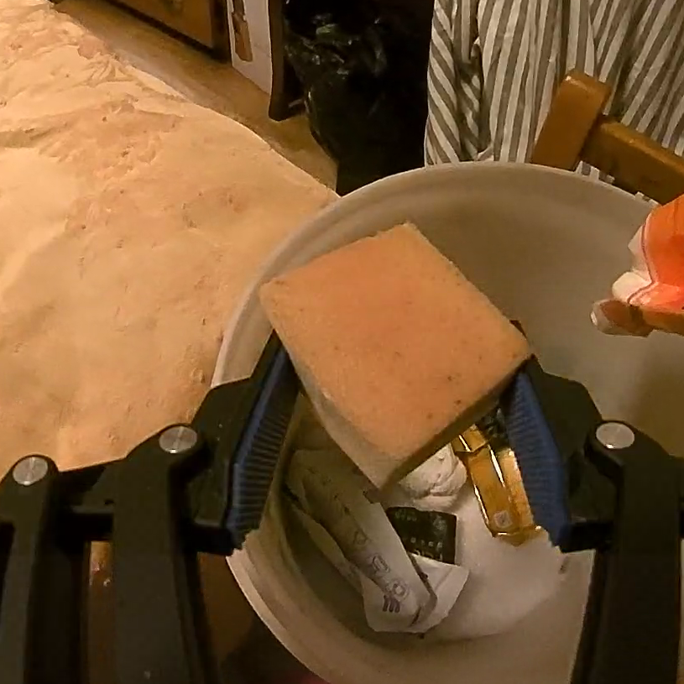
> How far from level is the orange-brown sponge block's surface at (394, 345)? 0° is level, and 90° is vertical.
5°
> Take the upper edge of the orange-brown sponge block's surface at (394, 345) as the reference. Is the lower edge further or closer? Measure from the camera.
closer
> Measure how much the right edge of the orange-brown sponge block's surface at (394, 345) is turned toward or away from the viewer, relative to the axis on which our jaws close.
3° away
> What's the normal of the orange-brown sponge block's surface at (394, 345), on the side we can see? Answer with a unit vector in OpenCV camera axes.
x=-0.03, y=-0.44, z=-0.90
